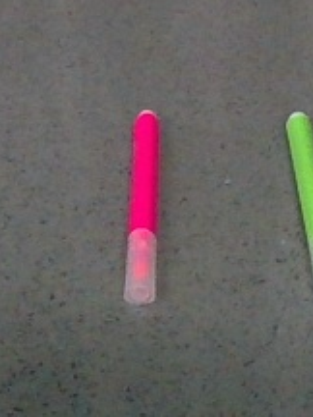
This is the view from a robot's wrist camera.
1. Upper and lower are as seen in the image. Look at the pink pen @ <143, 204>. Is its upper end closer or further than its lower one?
further
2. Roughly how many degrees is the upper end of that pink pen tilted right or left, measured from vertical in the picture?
3° right
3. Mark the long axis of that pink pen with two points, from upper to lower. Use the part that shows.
<147, 110> and <138, 304>
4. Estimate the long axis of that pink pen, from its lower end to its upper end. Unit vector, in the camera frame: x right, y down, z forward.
(0.03, -0.77, 0.64)
